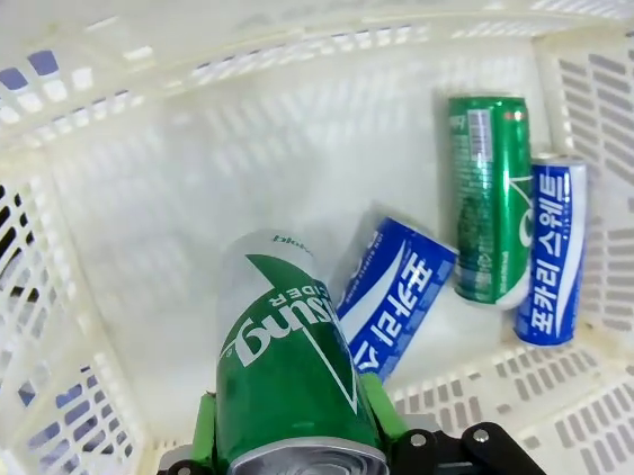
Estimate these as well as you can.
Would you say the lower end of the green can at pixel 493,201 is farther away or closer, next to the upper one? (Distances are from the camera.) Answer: Farther away.
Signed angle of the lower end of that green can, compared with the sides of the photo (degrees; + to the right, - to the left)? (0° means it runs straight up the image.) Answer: 1
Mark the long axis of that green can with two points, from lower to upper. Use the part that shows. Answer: 489,308 and 486,94
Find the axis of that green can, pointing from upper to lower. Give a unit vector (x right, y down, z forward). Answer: (0.10, 0.97, 0.22)
